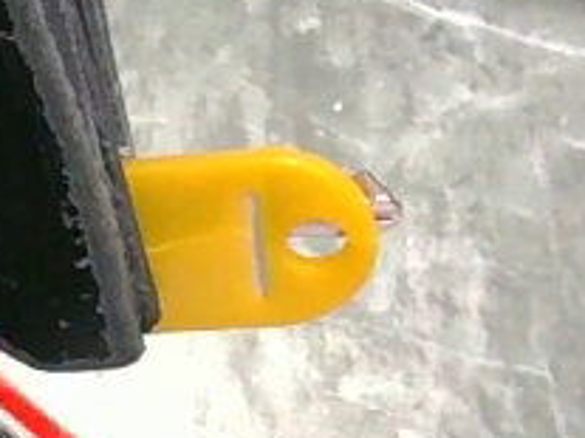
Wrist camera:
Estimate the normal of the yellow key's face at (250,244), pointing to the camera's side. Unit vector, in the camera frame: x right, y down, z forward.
x=0.09, y=0.51, z=-0.86
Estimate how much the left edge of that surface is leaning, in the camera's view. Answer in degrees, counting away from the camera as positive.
-4
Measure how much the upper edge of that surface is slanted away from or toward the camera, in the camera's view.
Toward by 32°
